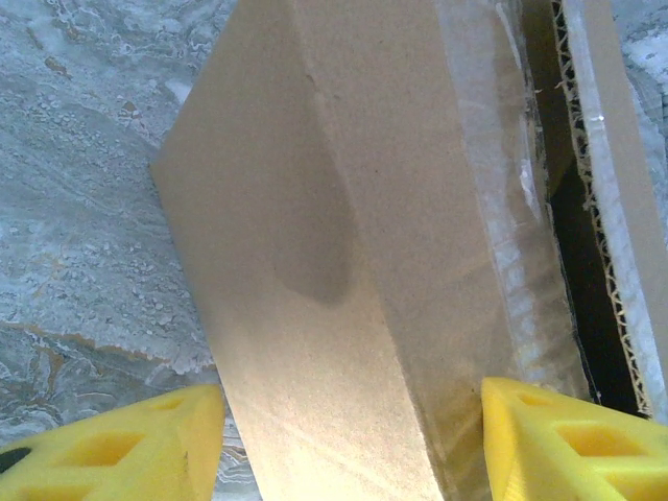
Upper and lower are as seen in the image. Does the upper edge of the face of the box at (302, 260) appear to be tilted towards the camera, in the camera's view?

yes

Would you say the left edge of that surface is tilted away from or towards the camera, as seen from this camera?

away

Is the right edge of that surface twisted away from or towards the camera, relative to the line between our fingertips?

towards

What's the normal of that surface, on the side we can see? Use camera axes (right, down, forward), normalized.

(-0.81, 0.28, -0.52)

